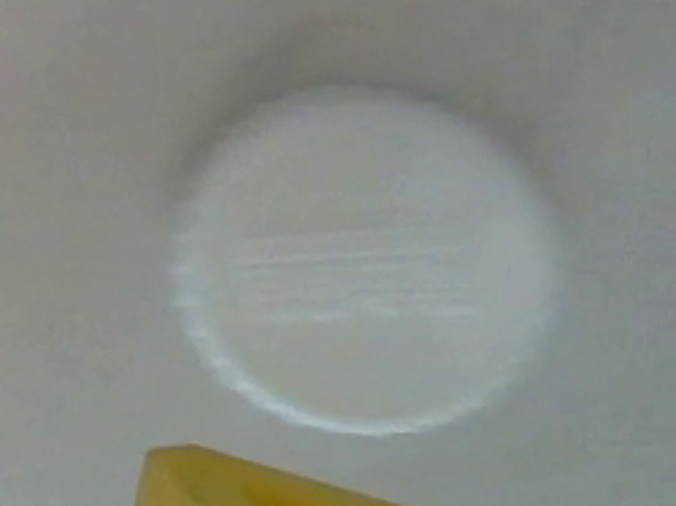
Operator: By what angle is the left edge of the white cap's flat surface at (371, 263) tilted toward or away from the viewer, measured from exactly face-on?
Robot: 6 deg toward the viewer
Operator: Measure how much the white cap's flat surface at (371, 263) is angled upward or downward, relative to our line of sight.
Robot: 1 deg downward
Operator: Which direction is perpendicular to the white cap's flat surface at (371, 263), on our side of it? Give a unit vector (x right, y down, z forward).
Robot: (0.07, 0.01, -1.00)
